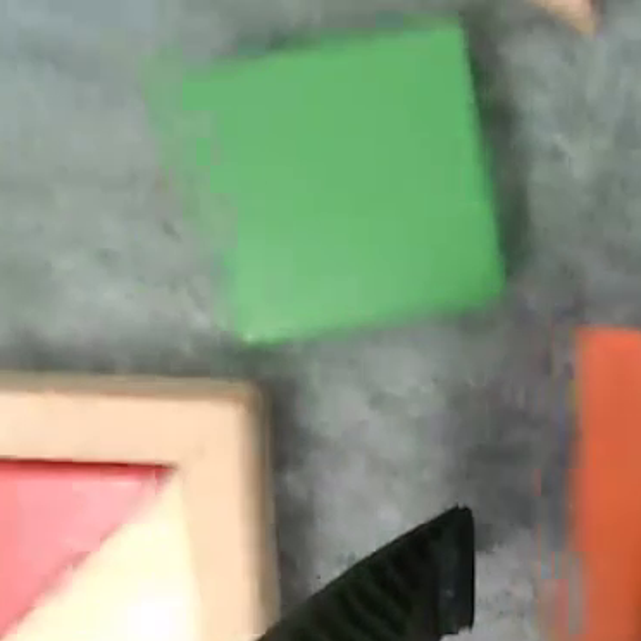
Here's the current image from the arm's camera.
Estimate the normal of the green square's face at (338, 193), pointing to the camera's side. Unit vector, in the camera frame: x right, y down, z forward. [-0.27, 0.17, -0.95]
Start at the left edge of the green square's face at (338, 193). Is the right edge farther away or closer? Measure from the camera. closer
